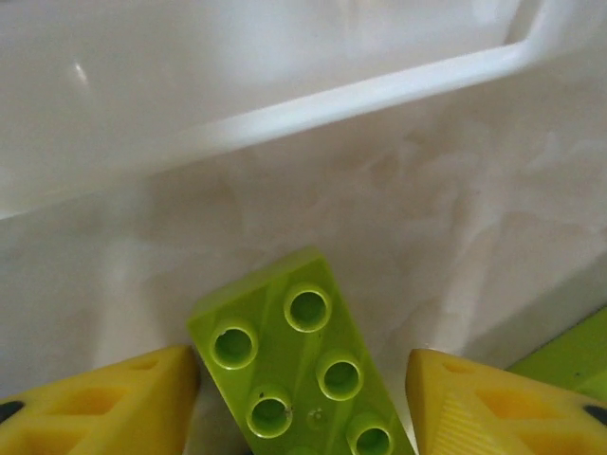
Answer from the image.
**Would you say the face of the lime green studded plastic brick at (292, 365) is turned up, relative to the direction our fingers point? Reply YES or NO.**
YES

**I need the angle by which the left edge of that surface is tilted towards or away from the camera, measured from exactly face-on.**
6° towards.

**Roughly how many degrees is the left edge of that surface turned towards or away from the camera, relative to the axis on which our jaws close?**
6° towards.

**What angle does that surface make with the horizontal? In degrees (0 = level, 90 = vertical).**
1°.

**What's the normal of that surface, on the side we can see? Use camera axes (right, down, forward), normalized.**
(0.12, 0.06, -0.99)

